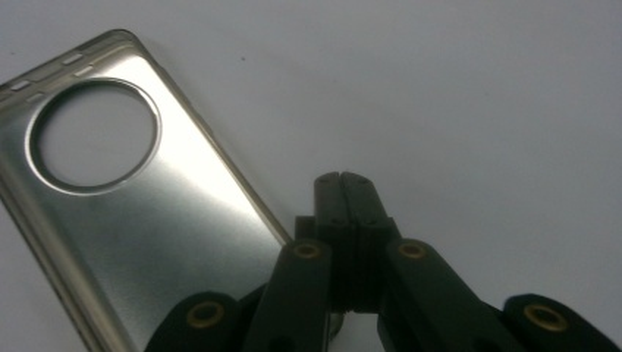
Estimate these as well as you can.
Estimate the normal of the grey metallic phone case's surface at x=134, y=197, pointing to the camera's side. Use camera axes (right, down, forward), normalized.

(0.02, -0.29, -0.96)

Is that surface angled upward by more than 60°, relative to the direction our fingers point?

no

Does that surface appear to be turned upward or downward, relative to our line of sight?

up

